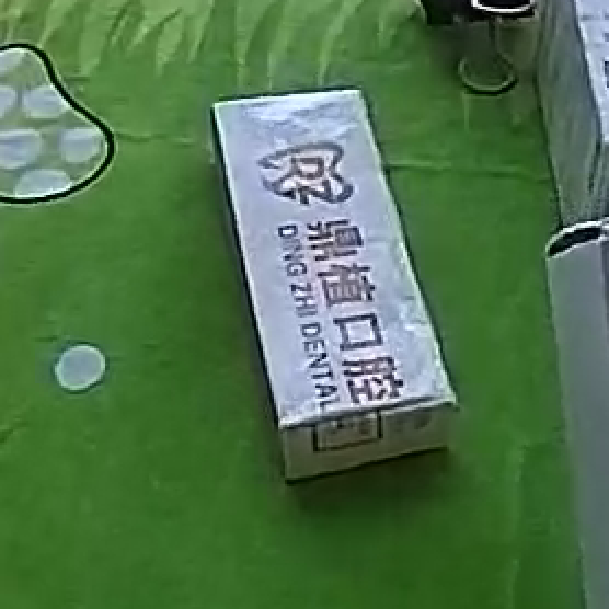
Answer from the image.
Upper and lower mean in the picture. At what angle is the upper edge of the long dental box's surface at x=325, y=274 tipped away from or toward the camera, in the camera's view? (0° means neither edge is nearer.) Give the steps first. Normal (right, down, forward): x=0.02, y=-0.61, z=-0.79
Result: away from the camera by 39 degrees
